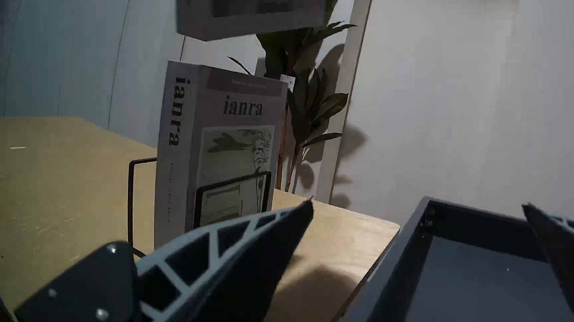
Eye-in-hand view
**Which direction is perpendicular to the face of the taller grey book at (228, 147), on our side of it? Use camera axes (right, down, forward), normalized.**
(0.84, 0.20, -0.51)

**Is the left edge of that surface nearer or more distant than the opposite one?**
nearer

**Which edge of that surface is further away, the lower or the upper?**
the lower edge

